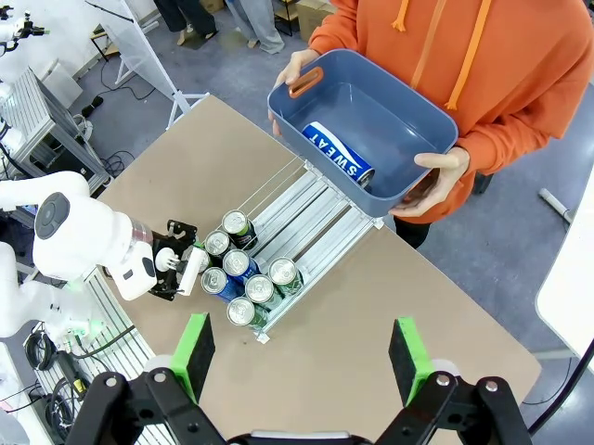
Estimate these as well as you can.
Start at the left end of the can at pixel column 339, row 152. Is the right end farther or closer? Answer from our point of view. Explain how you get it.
Ends: right column 371, row 181; left column 306, row 124
Axis, left to right (right, down, forward): [0.66, 0.69, -0.31]
Result: closer
